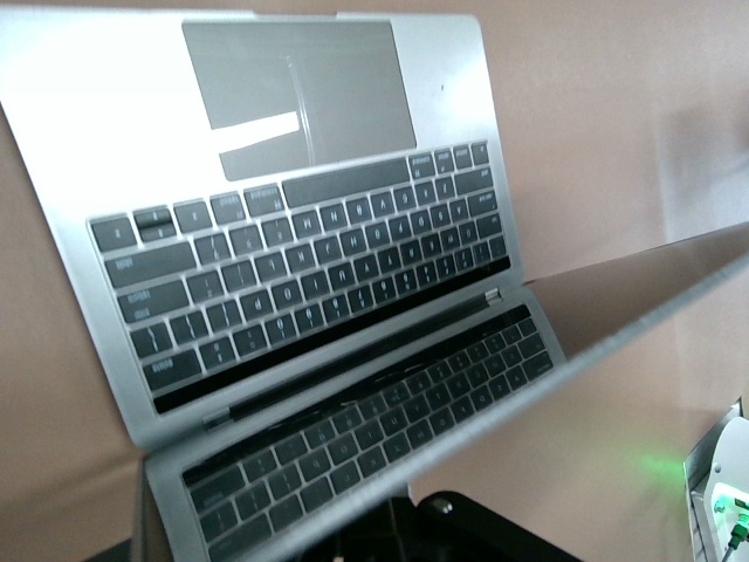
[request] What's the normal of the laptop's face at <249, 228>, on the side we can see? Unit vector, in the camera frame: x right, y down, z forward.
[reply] x=0.54, y=0.02, z=-0.84
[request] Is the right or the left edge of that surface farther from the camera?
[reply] right
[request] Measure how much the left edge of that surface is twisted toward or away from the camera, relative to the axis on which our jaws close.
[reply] 33 degrees toward
